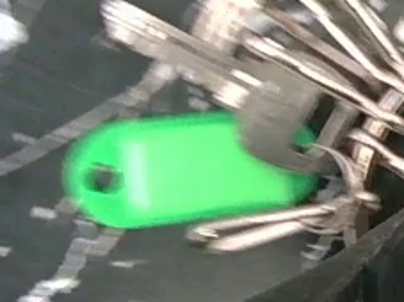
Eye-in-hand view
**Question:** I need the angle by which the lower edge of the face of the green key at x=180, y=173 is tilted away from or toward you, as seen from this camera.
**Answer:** 3° away from me

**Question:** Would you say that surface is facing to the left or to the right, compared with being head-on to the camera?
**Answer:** to the left

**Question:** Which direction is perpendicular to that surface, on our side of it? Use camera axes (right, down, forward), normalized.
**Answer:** (-0.27, 0.02, -0.96)

